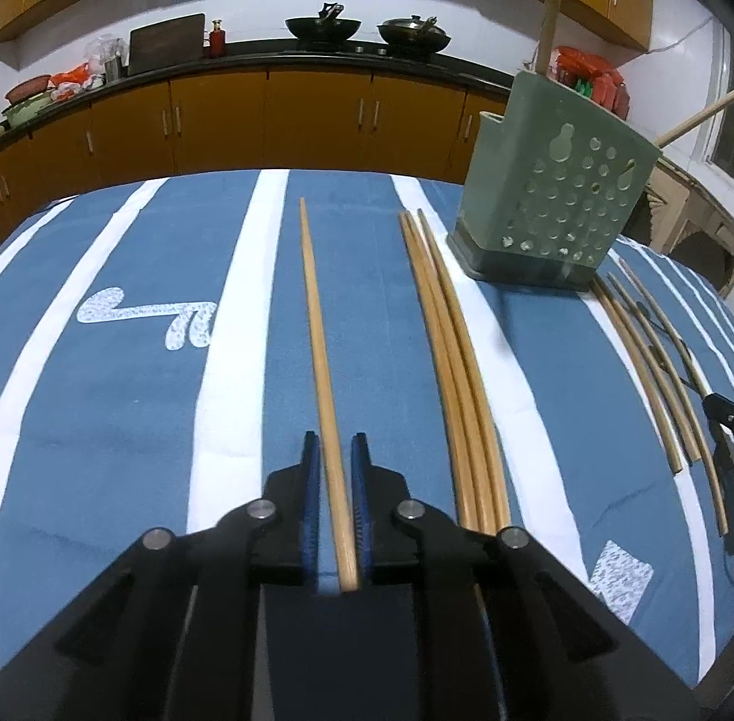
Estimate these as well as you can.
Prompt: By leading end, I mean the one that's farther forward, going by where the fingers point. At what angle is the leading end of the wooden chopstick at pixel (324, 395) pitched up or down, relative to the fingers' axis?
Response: up by 35 degrees

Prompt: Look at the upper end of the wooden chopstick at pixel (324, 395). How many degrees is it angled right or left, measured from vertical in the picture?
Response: left by 7 degrees

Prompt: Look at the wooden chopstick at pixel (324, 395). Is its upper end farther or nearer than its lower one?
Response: farther

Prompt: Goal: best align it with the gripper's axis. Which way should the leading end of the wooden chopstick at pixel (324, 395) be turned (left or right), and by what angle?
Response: turn it right by 8 degrees

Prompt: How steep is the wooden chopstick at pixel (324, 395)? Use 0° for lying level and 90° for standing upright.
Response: 1 degree

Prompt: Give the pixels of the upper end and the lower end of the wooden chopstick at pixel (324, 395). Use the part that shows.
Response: (301, 198) and (351, 590)

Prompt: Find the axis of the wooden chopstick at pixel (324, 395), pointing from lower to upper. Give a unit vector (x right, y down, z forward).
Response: (-0.18, -0.77, 0.62)

